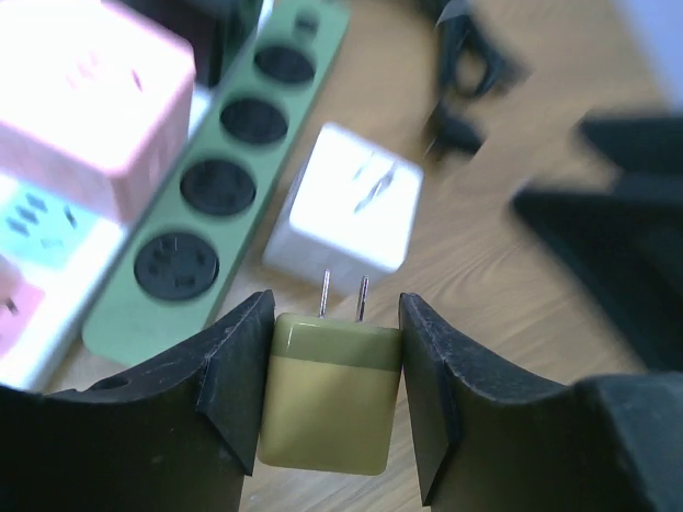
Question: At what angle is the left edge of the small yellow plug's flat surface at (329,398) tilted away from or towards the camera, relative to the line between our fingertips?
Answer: towards by 5°

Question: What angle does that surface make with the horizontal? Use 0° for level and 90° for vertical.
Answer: 23°

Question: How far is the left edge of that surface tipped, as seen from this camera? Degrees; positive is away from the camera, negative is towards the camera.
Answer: -1

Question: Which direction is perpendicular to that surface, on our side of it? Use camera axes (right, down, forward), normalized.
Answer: (0.05, -0.06, -1.00)

